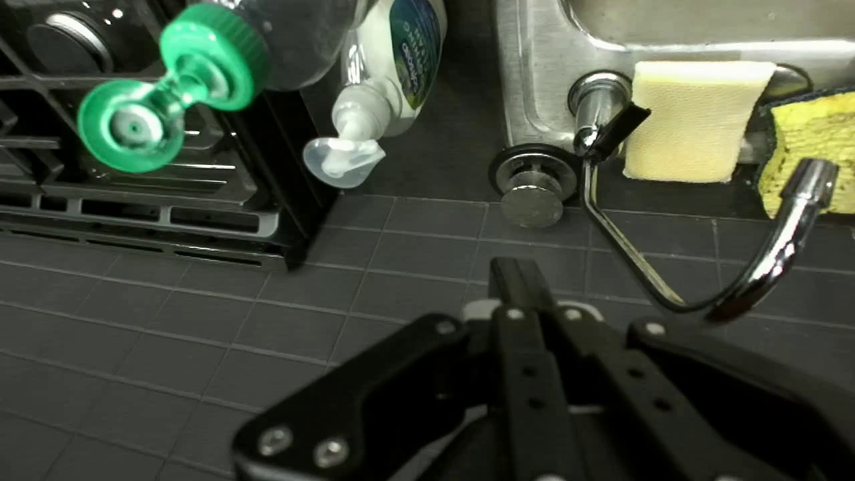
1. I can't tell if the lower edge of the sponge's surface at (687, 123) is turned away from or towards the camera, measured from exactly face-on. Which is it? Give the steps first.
Normal (right, down, forward): [-0.29, 0.79, -0.53]
Result: Away.
